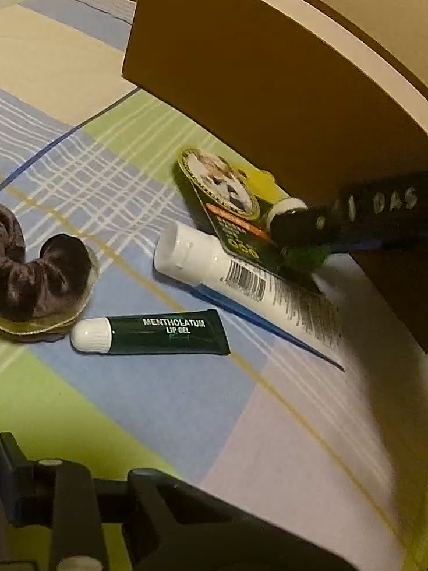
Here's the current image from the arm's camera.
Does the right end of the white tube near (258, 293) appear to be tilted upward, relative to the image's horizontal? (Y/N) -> N
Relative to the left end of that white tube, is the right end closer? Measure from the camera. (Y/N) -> N
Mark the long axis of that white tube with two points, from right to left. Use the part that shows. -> (352, 354) and (157, 240)
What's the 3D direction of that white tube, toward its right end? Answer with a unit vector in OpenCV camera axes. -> x=0.80, y=0.38, z=0.46
